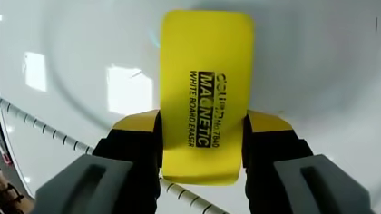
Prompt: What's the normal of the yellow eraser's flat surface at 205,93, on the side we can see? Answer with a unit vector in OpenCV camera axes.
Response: x=-0.07, y=0.30, z=-0.95

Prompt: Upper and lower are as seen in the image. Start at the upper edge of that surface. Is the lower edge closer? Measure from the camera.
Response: No.

